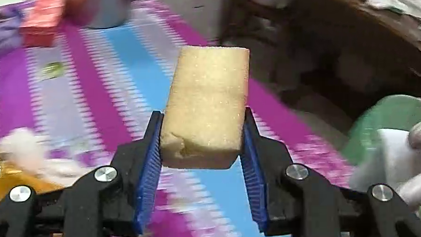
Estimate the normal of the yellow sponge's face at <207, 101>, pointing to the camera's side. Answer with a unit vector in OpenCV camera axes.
x=0.09, y=-0.43, z=-0.90

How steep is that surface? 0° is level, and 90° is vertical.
20°

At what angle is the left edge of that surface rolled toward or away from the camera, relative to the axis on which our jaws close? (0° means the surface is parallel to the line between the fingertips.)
toward by 3°

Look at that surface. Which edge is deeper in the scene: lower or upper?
upper

